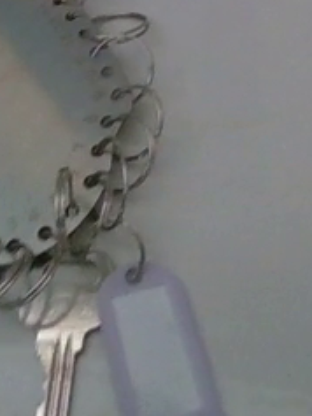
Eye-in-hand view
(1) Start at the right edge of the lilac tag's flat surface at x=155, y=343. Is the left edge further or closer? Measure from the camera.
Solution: Further
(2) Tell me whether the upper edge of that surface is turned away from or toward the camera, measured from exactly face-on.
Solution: Away from the camera
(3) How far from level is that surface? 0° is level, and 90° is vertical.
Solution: 0 degrees
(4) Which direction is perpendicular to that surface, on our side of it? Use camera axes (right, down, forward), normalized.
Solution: [-0.13, -0.46, -0.88]
